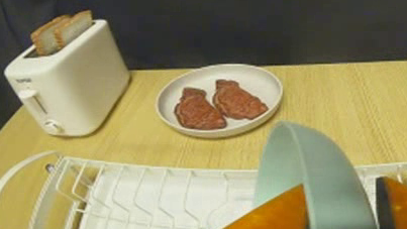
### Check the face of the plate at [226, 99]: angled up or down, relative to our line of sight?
Up.

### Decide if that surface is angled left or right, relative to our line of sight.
Left.

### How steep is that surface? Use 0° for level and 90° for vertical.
1 degree.

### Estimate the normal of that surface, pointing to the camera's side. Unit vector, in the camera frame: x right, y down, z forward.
(-0.23, -0.74, -0.63)

